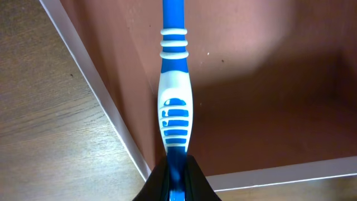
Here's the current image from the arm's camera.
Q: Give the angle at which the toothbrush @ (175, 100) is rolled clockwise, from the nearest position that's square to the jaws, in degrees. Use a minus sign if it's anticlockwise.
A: -2
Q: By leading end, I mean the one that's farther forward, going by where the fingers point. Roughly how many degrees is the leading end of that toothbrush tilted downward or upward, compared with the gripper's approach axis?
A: up by 74 degrees
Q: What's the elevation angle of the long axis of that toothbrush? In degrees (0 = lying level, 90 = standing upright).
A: 21 degrees
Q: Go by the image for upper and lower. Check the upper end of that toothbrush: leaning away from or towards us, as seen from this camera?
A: towards
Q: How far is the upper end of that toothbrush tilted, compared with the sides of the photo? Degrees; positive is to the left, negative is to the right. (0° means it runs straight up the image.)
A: 2
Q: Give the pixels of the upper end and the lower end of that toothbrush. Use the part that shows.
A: (172, 0) and (178, 200)
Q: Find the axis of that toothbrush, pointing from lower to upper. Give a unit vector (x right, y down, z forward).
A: (-0.03, -0.98, -0.18)
